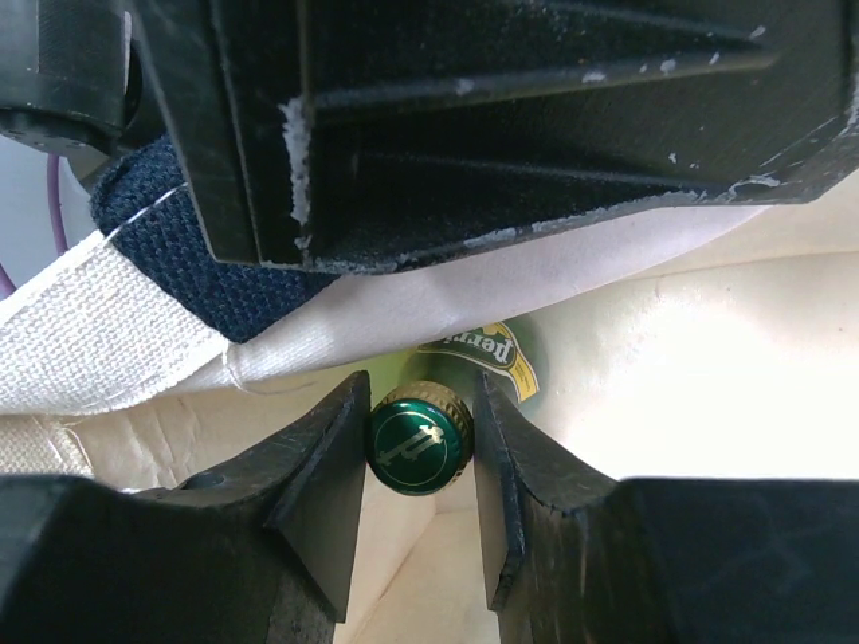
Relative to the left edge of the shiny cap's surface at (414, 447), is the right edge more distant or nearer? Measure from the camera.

nearer

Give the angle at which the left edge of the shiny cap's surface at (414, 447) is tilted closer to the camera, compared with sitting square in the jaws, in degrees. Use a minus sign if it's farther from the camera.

-12

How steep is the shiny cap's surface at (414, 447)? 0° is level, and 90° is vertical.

3°

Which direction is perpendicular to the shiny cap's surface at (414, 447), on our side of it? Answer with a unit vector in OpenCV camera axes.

(-0.24, 0.06, -0.97)

